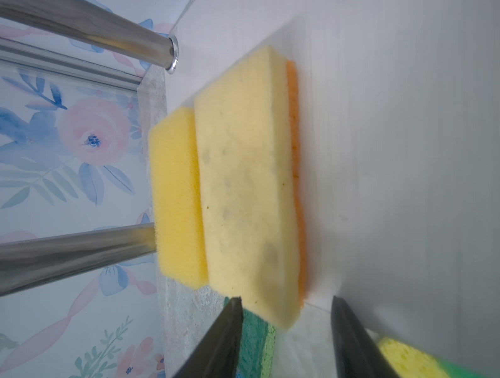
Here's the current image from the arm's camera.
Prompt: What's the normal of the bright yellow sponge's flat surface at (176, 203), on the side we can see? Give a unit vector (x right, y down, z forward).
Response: x=-0.72, y=0.05, z=-0.69

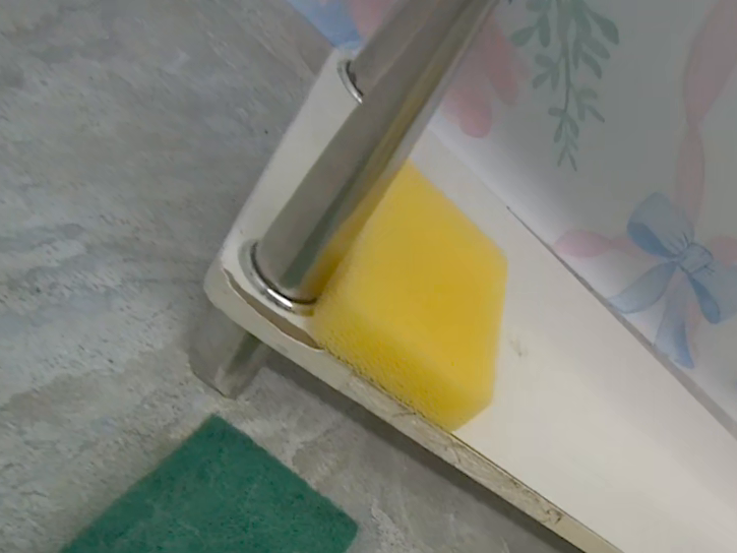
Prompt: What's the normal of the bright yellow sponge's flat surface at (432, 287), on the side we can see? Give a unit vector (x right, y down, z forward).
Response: x=0.56, y=-0.59, z=-0.58

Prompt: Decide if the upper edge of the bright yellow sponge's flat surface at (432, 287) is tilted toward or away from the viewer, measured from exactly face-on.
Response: Away

